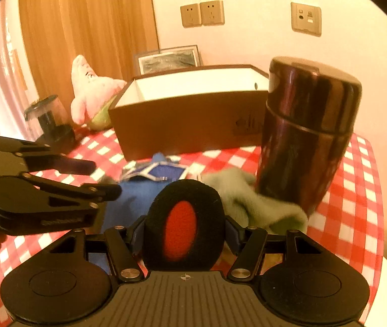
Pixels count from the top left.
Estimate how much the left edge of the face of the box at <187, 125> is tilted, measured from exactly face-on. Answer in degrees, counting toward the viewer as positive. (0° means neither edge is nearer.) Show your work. Normal (right, down, forward): x=0.08, y=0.66, z=-0.75
Result: 4
